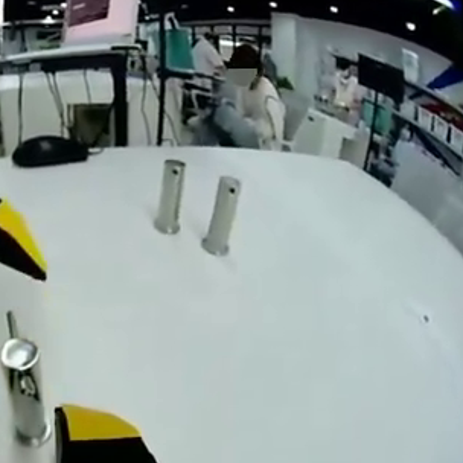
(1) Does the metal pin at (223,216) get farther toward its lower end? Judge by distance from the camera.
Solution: Yes
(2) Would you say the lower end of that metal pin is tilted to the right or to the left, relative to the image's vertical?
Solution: To the left
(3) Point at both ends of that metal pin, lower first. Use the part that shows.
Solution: (213,254) and (231,177)
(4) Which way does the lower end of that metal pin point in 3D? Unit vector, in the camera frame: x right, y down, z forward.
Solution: (-0.28, 0.86, 0.42)
